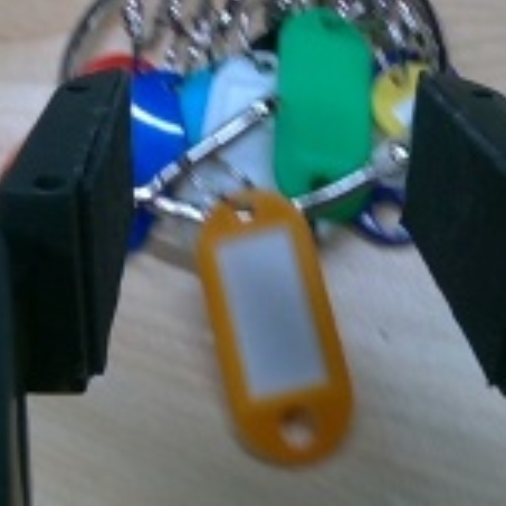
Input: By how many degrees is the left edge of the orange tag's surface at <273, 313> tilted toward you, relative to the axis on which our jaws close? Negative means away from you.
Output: 0
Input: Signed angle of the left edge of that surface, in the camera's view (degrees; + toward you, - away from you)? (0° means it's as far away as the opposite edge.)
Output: 4
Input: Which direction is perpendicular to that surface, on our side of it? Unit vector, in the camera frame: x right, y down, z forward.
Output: x=0.05, y=-0.05, z=-1.00
